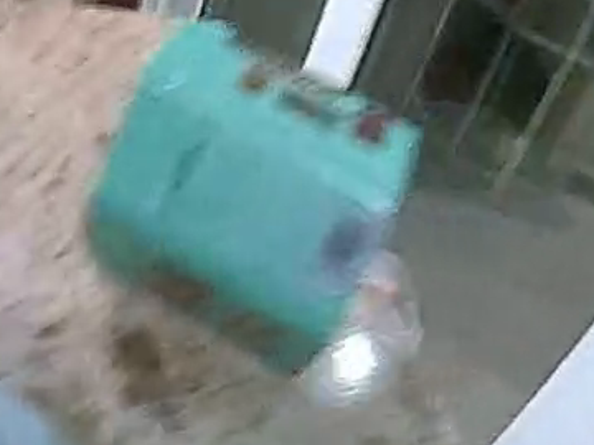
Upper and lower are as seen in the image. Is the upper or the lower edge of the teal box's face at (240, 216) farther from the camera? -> lower
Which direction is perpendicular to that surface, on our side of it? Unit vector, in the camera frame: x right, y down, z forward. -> [-0.07, 0.15, -0.99]
